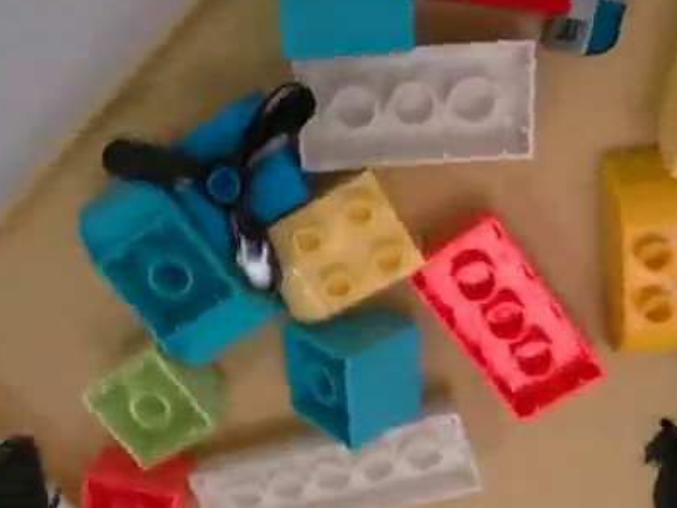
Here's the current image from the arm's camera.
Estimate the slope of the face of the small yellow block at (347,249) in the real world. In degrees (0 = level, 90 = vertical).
7 degrees
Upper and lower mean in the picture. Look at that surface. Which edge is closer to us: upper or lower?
upper
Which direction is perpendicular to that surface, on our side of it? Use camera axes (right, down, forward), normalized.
x=-0.04, y=0.28, z=-0.96
